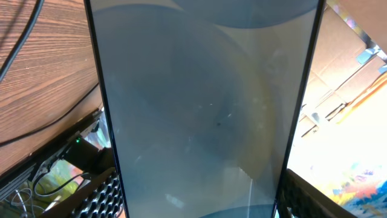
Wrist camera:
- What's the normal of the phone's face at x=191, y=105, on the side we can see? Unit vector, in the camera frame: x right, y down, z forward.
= x=-0.03, y=0.35, z=-0.94
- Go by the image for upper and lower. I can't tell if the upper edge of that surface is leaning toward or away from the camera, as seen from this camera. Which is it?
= toward the camera
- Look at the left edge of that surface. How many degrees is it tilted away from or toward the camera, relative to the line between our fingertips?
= 2° away from the camera
